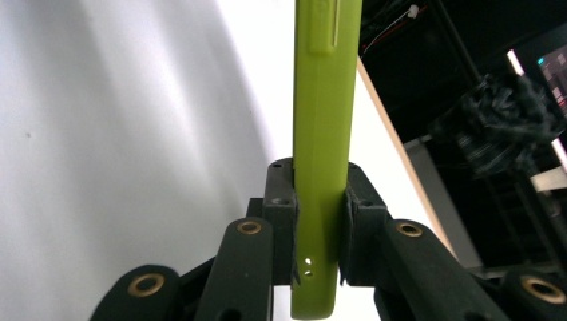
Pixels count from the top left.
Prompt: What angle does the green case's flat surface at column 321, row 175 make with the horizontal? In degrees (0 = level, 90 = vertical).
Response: 61 degrees

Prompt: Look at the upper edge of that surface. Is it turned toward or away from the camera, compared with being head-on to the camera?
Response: toward

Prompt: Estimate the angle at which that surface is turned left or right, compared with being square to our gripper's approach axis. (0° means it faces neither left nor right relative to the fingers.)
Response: left by 2 degrees

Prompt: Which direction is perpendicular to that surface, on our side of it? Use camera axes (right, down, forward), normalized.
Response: [-0.03, 0.26, -0.97]

